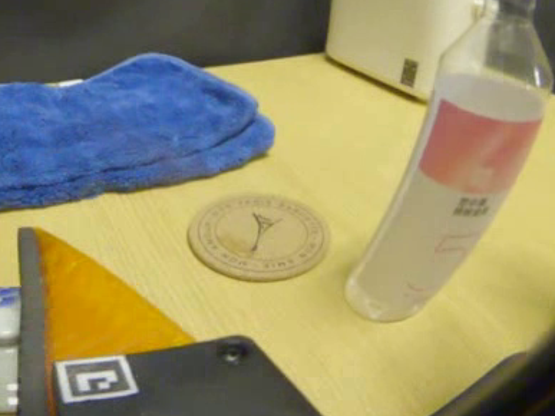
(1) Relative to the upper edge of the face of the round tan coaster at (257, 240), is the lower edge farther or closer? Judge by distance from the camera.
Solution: Closer.
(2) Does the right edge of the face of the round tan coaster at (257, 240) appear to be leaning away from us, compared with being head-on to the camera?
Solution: Yes.
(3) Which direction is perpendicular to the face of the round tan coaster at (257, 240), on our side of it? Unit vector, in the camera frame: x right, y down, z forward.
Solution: (0.21, -0.77, -0.60)
